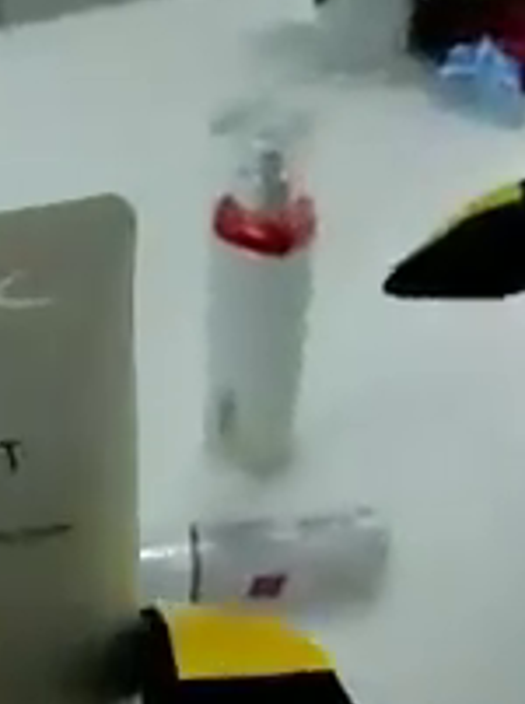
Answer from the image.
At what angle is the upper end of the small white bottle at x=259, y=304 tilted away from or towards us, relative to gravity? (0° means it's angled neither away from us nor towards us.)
Away by 4 degrees
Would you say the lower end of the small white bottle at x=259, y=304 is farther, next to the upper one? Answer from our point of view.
Yes
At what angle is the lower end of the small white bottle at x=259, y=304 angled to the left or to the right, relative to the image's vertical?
Left by 3 degrees
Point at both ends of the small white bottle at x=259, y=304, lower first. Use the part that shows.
x=245, y=473 and x=262, y=134
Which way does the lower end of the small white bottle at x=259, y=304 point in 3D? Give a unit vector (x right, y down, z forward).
[-0.06, 0.84, 0.53]
